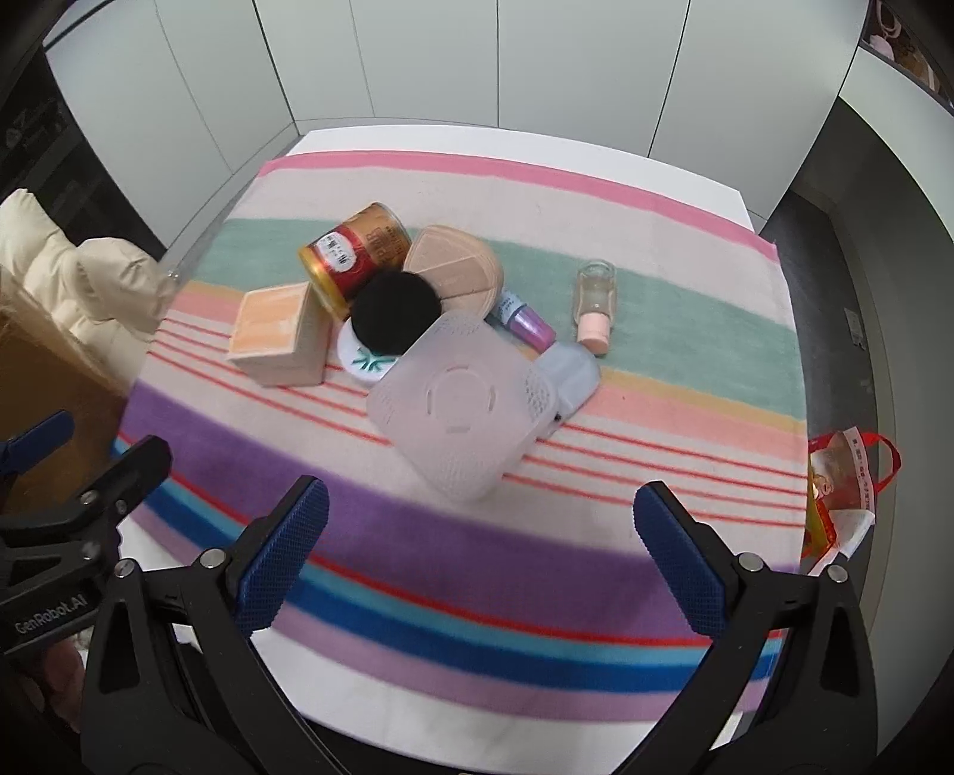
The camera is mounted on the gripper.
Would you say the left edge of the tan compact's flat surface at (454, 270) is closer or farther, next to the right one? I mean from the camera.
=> farther
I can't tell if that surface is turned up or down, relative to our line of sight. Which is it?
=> down
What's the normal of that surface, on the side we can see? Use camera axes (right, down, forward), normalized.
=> x=-0.47, y=0.50, z=-0.73
